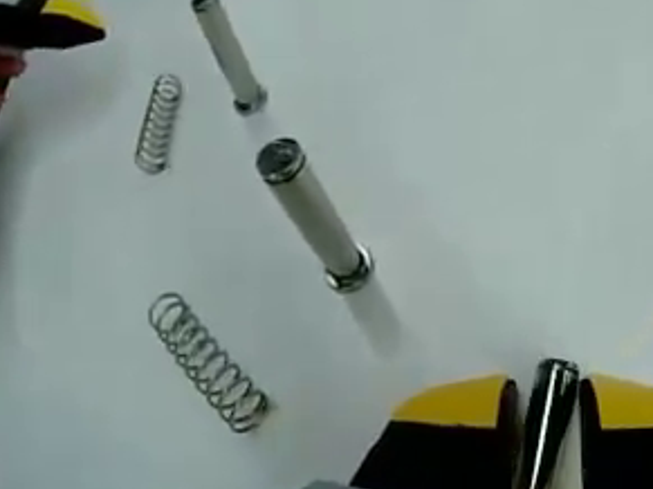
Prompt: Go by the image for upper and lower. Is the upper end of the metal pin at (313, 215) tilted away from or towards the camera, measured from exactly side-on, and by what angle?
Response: 54 degrees towards

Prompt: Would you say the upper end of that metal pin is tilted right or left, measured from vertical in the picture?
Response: left

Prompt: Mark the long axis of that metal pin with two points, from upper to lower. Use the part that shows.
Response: (271, 142) and (360, 287)

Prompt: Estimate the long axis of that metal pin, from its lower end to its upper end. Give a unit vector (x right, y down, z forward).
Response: x=-0.32, y=-0.47, z=-0.82

